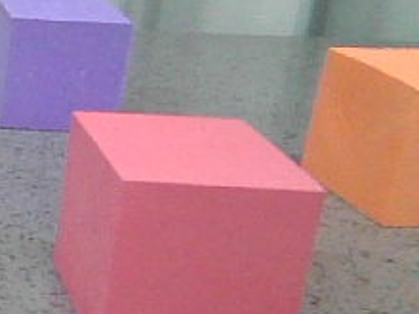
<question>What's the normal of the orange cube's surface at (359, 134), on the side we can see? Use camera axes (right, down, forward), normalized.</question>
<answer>(-0.88, 0.04, -0.48)</answer>
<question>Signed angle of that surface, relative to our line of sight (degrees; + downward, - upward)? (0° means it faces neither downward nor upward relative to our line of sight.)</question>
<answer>3</answer>
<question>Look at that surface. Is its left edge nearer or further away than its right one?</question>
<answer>further away</answer>
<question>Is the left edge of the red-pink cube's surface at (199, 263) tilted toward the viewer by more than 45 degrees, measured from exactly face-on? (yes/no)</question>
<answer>no</answer>
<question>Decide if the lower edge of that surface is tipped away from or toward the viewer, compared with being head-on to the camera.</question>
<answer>away</answer>
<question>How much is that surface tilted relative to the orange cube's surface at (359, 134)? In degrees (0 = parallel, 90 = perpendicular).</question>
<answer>81 degrees</answer>
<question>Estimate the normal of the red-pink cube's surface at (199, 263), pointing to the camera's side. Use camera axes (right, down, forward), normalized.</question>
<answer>(0.32, 0.38, -0.87)</answer>
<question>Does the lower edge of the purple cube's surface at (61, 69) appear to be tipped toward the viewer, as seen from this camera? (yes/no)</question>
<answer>no</answer>
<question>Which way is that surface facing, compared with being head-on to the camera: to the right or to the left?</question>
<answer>right</answer>
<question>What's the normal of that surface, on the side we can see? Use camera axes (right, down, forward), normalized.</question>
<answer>(0.34, 0.39, -0.86)</answer>
